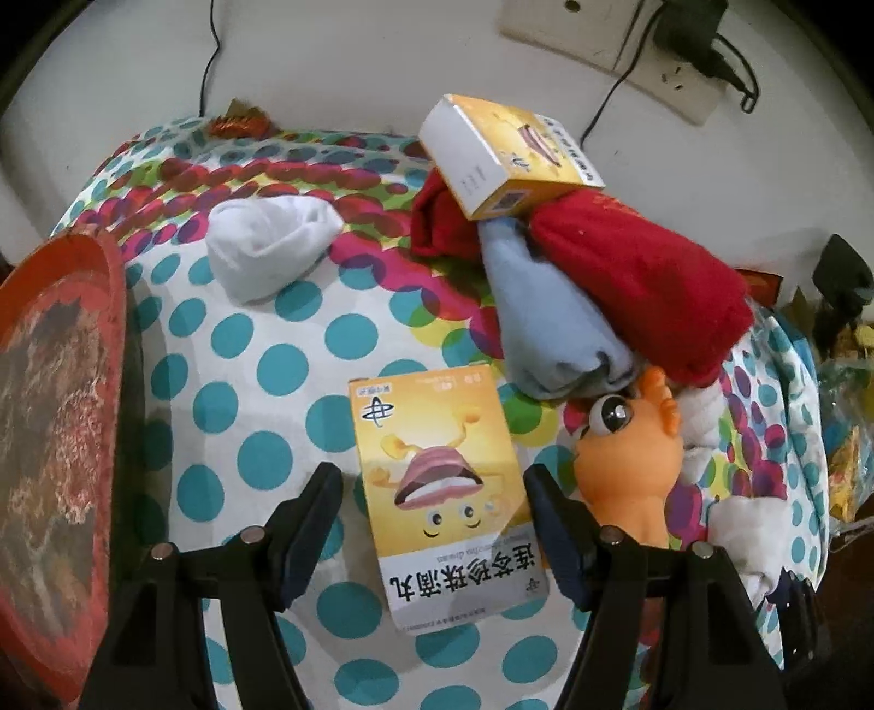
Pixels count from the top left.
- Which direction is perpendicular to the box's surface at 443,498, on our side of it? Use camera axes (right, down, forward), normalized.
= x=0.14, y=-0.47, z=-0.87
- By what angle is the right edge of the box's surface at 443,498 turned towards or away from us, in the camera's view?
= 9 degrees away.
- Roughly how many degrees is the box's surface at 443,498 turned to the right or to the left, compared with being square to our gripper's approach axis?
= 8 degrees right.
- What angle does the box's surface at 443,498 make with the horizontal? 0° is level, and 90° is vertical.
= 1 degree.
